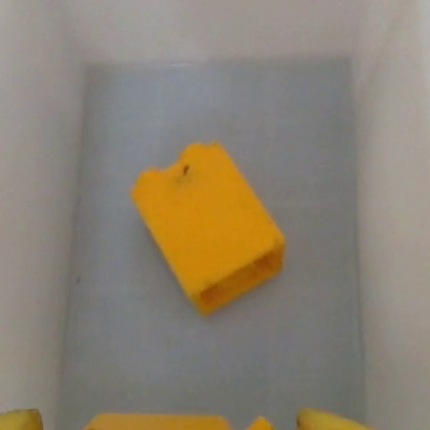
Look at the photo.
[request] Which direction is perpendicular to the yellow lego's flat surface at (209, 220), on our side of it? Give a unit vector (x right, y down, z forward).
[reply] (-0.01, -0.33, -0.94)
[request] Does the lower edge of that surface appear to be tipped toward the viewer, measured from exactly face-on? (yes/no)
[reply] yes
